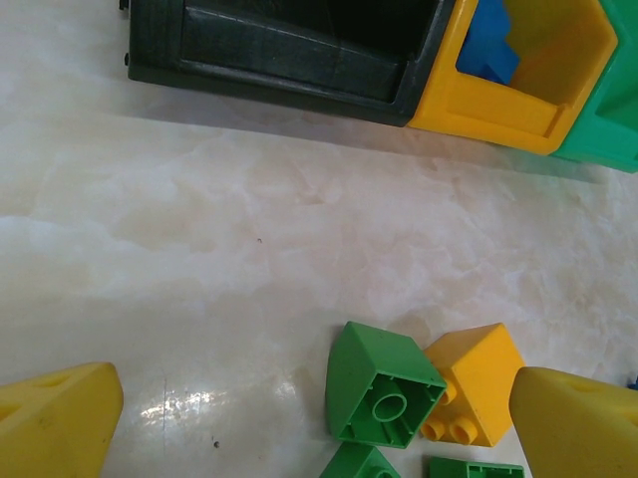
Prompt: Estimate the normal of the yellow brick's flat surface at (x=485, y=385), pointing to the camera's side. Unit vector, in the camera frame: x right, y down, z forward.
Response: x=0.47, y=-0.36, z=-0.81

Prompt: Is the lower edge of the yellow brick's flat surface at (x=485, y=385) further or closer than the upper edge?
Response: Closer.

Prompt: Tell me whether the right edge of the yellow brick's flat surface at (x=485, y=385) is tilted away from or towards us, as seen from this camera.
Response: Away from us.

